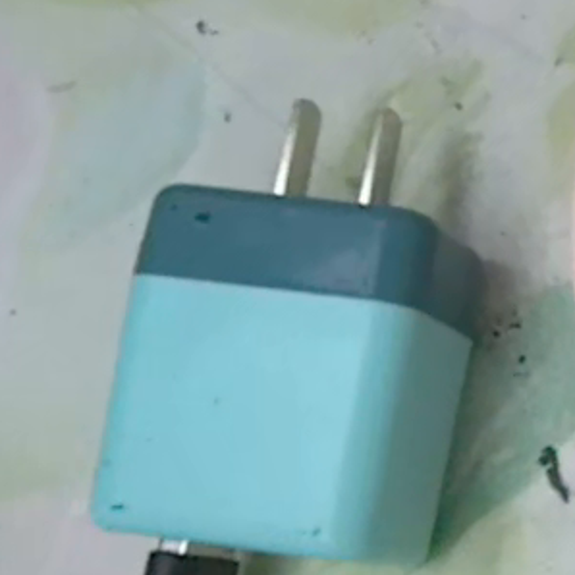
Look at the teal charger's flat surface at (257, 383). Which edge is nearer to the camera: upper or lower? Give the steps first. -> Normal (right, down, forward): (-0.45, -0.21, -0.87)
Result: the lower edge
